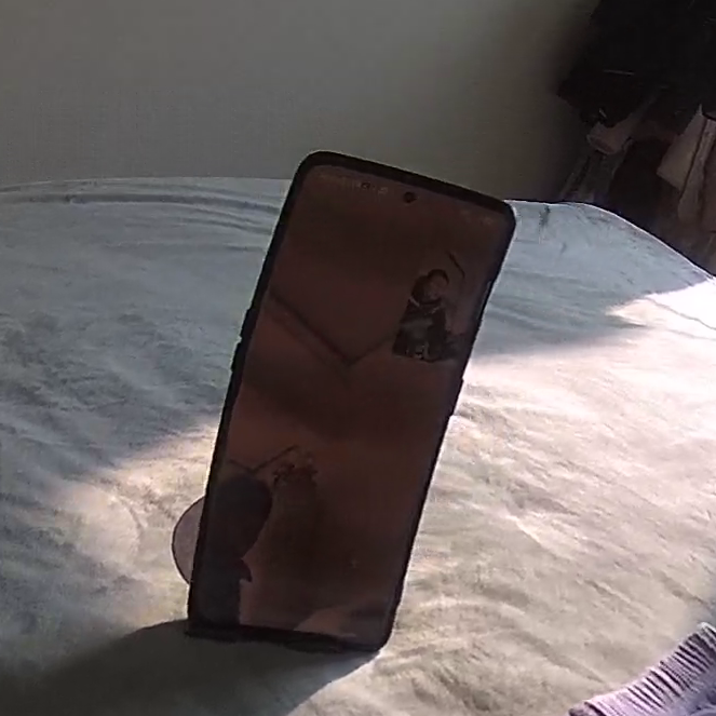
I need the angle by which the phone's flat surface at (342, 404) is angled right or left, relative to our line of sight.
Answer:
Right by 5°.
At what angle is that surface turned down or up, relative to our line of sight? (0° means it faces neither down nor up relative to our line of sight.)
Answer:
Down by 7°.
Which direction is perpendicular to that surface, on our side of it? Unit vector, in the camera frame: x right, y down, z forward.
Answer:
x=0.10, y=0.06, z=-0.99
